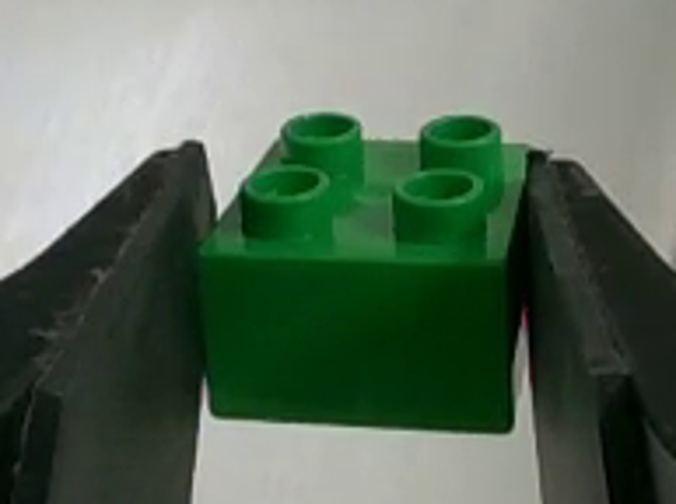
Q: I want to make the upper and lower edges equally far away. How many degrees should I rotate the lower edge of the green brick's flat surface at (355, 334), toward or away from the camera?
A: Turn it toward the camera by 33 degrees
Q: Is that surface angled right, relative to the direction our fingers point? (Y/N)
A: N
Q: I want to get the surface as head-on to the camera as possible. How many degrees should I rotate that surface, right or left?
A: Turn it right by 12 degrees
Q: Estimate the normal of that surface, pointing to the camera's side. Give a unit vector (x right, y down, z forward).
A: (-0.18, 0.50, -0.85)
